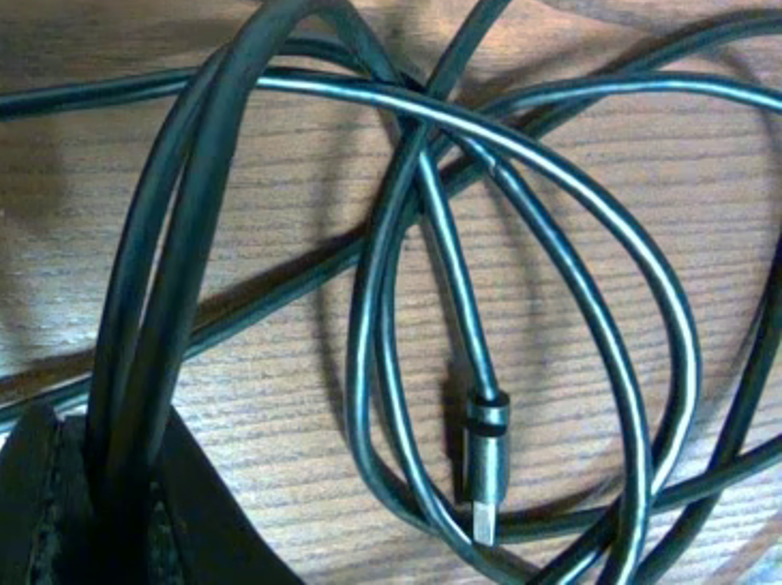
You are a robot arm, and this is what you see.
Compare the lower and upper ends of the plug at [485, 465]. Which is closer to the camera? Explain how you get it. Ends: upper [487, 391]; lower [483, 544]
Axis, lower to upper (right, down, forward): (0.02, -0.96, -0.26)
Result: The upper end.
